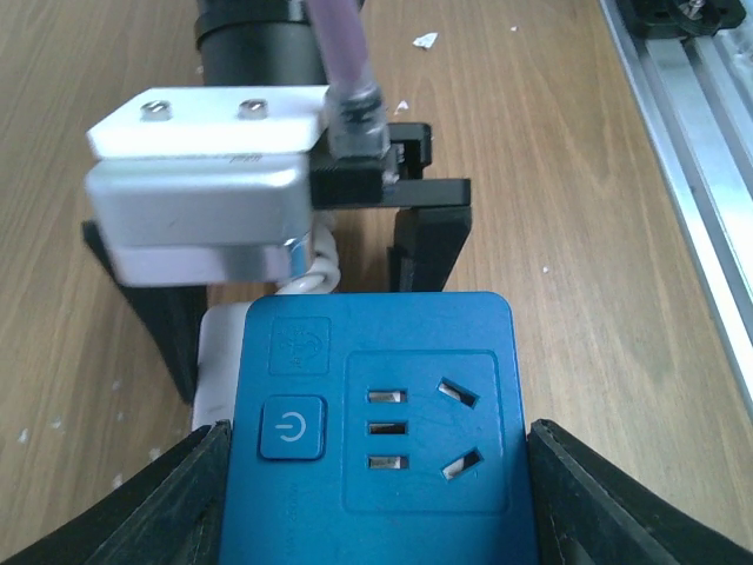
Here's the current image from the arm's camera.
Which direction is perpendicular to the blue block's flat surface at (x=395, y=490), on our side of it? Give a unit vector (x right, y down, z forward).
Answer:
[-0.05, -0.43, -0.90]
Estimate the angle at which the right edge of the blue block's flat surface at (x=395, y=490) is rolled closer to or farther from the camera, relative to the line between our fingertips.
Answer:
3 degrees closer to the camera
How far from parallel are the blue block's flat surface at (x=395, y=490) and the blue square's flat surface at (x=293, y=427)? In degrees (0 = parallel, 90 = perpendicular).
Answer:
3 degrees
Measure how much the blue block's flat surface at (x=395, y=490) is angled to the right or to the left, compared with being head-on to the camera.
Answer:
1 degree to the left
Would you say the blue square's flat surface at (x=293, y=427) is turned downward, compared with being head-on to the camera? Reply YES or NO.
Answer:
NO
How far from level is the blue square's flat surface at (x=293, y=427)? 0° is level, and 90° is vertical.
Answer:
3 degrees
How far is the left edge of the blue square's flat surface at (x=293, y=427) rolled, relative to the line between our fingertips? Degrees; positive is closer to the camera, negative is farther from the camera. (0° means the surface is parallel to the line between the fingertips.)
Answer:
-1
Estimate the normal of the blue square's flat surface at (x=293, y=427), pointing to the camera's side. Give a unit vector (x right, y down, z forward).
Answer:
[-0.03, -0.48, -0.88]
